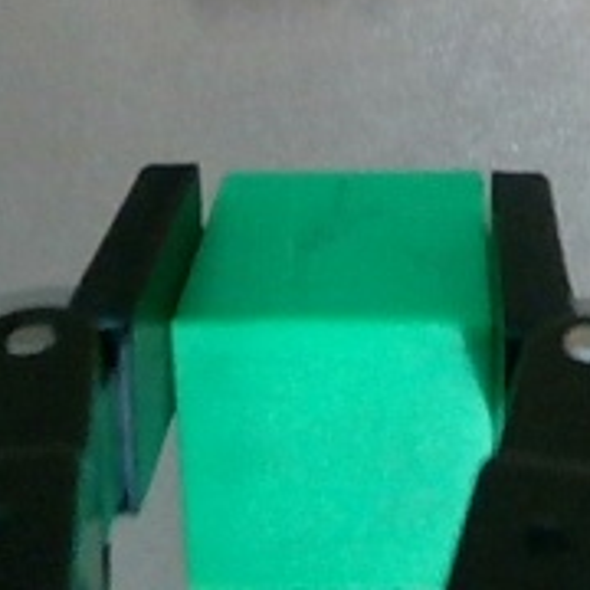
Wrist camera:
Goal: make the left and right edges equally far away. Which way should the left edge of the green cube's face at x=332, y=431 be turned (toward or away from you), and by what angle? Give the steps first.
Normal (right, down, forward): x=-0.11, y=0.47, z=-0.87
Result: Turn it toward me by 6 degrees.

